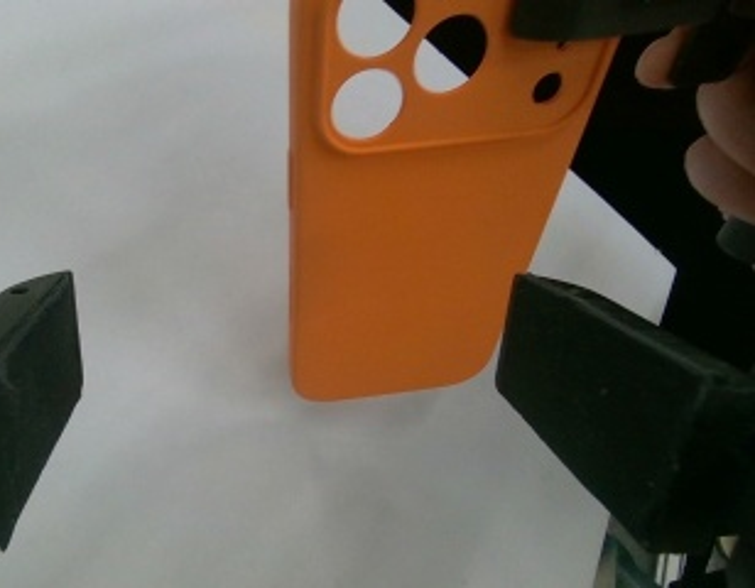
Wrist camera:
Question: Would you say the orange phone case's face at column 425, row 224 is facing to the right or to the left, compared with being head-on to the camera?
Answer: to the right

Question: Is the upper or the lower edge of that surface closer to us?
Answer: the upper edge

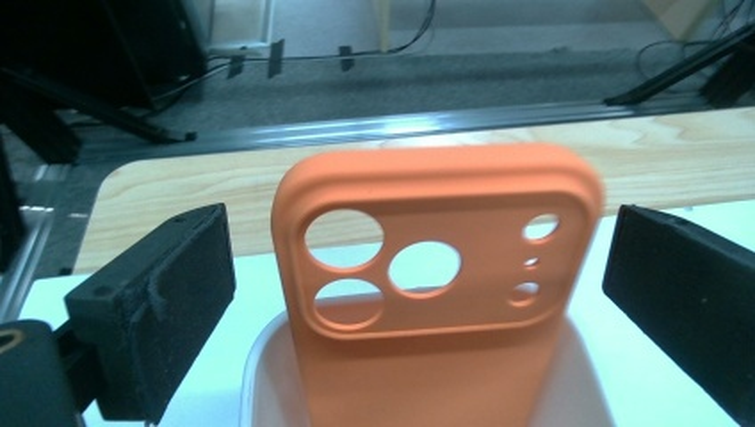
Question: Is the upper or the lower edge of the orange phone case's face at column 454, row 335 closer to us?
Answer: the upper edge

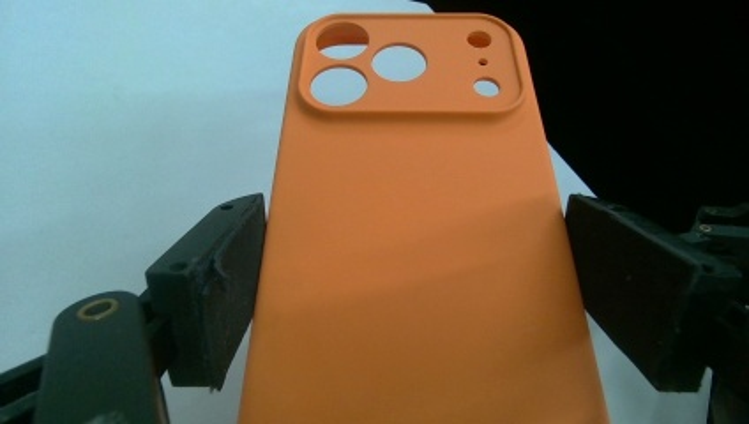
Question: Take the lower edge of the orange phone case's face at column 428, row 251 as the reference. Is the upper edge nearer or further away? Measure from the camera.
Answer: further away

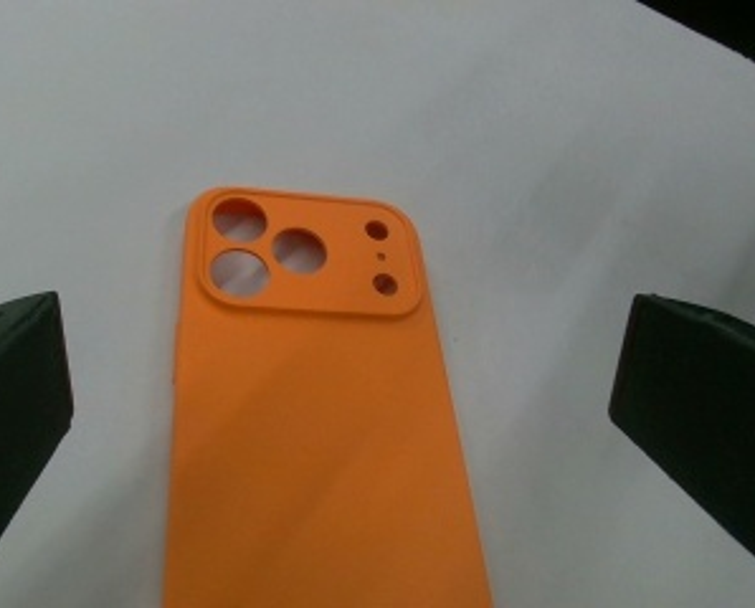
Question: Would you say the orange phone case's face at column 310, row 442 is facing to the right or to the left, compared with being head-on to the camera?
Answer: to the right

